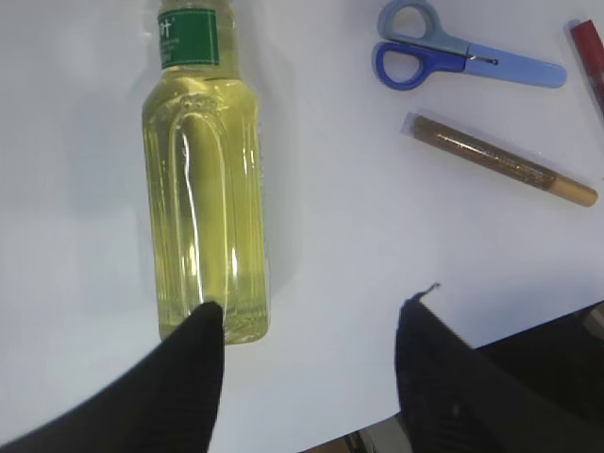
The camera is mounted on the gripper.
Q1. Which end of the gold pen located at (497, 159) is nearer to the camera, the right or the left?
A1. the left end

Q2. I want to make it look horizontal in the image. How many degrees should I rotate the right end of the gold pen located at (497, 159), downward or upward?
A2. turn it upward by 23 deg

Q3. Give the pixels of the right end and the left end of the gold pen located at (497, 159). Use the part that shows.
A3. (596, 201) and (411, 123)

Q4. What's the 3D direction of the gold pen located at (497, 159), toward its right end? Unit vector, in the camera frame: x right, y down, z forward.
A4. x=0.93, y=0.36, z=0.12

